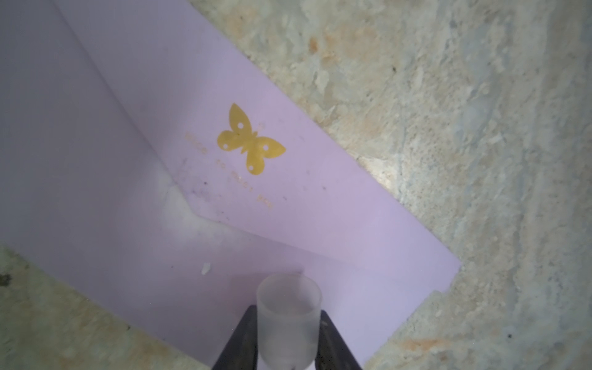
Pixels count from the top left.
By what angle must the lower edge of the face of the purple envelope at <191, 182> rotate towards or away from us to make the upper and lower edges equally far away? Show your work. Normal (right, down, forward): (0.13, 0.11, -0.98)
Result: turn it towards us by 6 deg
